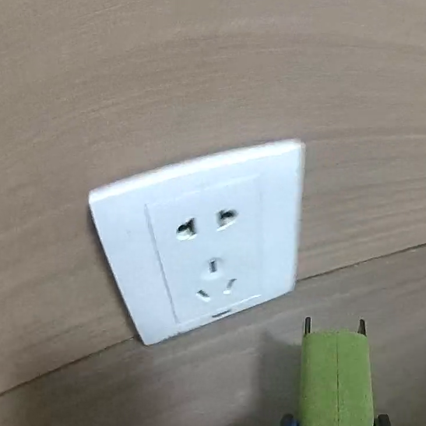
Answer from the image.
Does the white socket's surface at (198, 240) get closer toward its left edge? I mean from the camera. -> yes
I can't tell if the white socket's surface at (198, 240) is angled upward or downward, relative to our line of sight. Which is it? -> down
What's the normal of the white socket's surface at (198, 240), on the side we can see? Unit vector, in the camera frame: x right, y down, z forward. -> (0.30, 0.43, -0.85)
